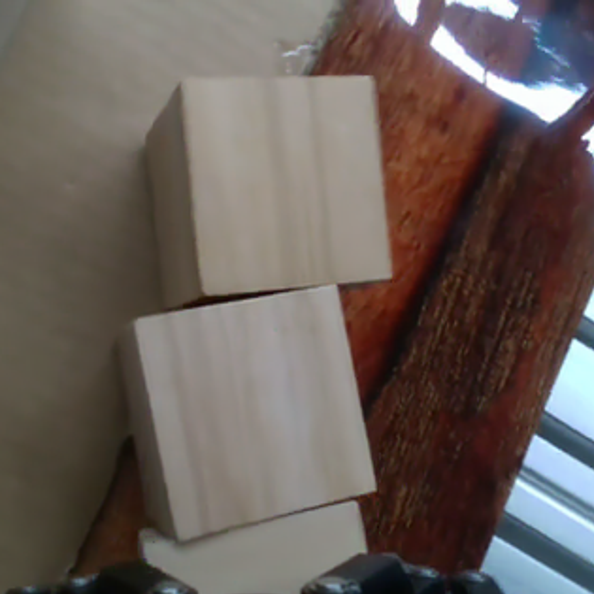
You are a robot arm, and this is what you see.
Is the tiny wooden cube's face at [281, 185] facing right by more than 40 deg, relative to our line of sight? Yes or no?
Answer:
No.
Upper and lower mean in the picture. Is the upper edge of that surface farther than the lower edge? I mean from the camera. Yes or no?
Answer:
Yes.
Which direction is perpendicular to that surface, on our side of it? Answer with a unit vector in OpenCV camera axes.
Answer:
[0.31, -0.11, -0.95]
